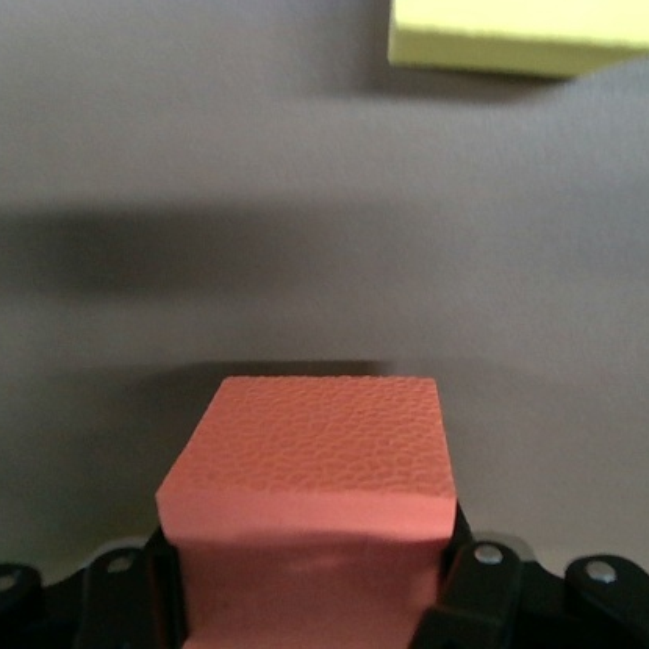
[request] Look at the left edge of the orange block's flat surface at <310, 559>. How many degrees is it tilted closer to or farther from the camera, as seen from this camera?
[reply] 8° farther
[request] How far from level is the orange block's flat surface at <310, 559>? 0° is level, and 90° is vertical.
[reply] 2°
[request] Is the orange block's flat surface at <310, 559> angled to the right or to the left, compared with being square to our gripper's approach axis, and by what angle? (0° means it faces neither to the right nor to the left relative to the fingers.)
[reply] 3° left
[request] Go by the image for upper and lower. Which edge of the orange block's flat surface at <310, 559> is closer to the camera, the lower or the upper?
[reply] upper
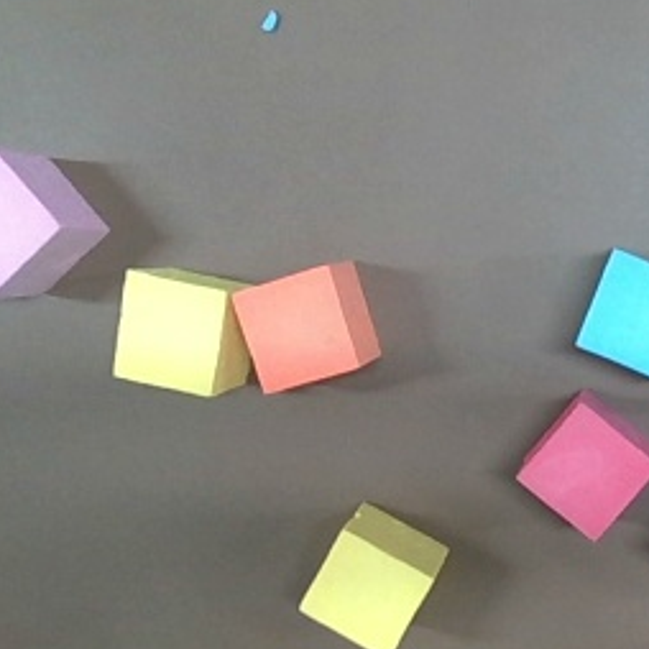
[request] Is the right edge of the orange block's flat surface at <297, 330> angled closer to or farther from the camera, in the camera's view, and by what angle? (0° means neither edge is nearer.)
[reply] 19° closer
